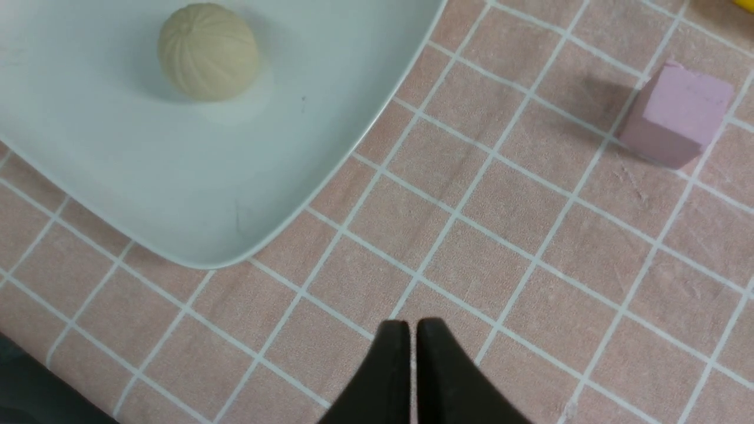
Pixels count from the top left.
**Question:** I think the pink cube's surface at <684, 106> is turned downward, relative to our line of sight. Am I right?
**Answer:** no

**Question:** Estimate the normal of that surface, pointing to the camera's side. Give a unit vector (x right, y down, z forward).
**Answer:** (-0.07, -0.26, -0.96)

